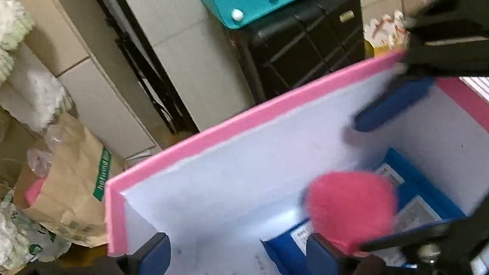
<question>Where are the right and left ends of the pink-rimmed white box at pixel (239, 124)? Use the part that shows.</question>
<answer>(401, 53) and (80, 203)</answer>
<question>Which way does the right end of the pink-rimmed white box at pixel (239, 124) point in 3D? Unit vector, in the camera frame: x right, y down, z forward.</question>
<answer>[0.90, -0.43, 0.04]</answer>
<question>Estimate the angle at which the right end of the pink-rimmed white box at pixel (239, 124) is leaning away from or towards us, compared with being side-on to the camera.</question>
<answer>away from us by 3 degrees</answer>
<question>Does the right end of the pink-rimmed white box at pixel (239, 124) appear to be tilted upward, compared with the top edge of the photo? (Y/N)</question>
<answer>Y</answer>
